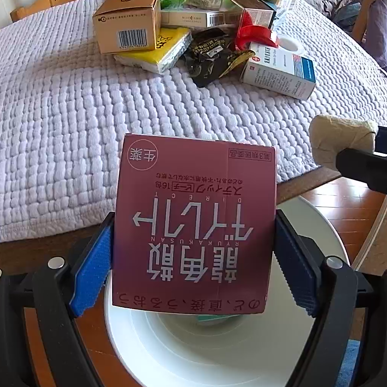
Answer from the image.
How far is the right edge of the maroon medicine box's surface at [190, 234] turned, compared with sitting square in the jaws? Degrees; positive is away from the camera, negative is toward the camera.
3
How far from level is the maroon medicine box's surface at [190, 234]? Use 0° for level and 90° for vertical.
18 degrees
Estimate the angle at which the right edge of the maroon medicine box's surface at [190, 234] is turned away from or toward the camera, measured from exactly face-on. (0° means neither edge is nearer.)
away from the camera by 3 degrees
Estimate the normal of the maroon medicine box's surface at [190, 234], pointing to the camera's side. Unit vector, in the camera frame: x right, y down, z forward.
(0.07, -0.05, -1.00)
